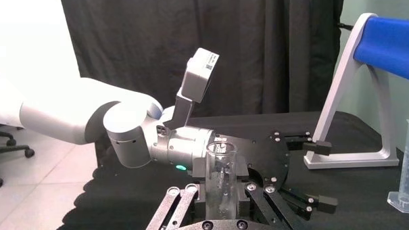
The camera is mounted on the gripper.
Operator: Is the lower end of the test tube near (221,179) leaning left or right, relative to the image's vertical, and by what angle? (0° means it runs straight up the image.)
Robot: 2 deg left
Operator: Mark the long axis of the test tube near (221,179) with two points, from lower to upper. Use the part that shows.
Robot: (219,220) and (222,141)
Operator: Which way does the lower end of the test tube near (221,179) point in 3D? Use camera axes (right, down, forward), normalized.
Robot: [-0.04, 1.00, -0.04]
